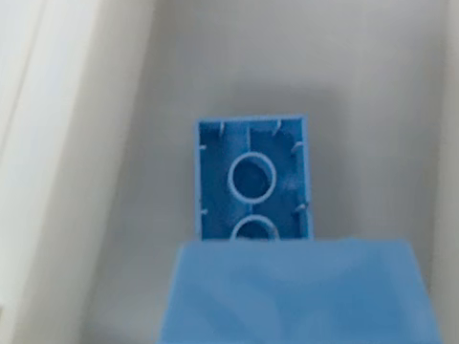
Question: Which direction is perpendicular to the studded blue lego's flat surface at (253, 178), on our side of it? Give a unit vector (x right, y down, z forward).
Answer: [-0.01, -0.17, -0.99]

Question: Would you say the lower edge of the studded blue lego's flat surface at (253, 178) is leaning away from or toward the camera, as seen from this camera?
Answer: Toward.

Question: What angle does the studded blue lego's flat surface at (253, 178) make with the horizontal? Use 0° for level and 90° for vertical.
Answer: 4 degrees.

